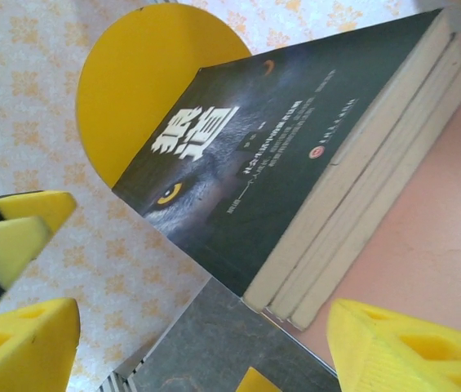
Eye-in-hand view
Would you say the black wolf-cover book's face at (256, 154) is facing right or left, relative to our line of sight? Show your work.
Normal (right, down, forward): x=-0.60, y=-0.58, z=-0.54
Result: Left
